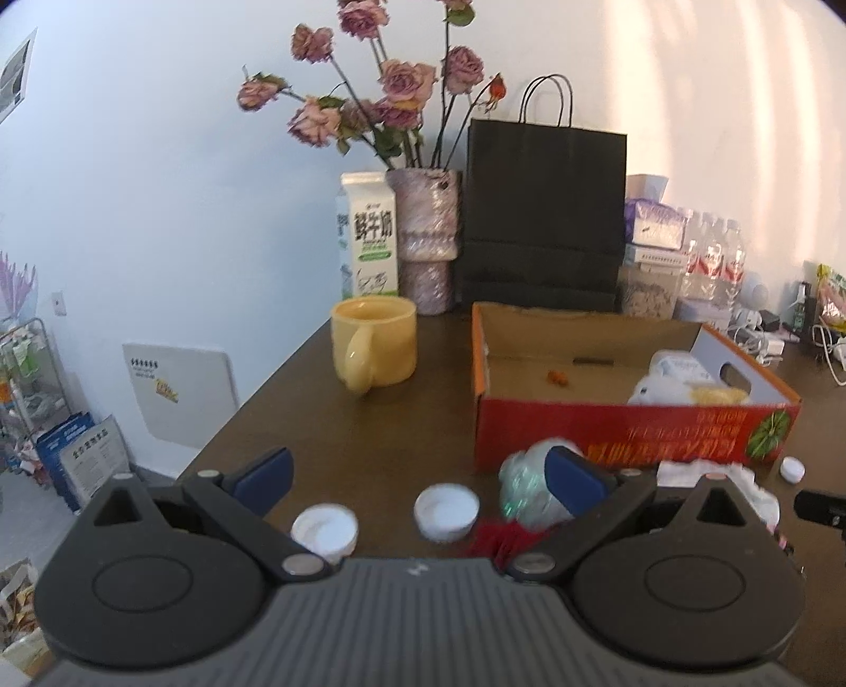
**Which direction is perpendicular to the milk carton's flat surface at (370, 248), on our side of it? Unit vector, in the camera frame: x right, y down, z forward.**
x=0.46, y=0.33, z=-0.83

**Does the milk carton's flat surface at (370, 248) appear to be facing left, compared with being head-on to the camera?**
No

